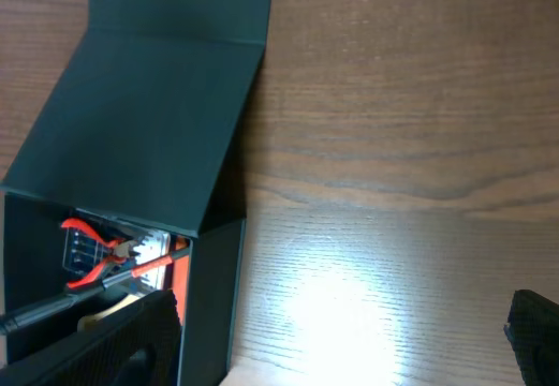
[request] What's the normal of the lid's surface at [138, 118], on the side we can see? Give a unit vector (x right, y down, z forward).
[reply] x=-0.27, y=-0.31, z=-0.91
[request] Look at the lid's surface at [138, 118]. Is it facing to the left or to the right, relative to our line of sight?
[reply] left
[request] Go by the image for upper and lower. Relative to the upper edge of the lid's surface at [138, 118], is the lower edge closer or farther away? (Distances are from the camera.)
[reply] closer
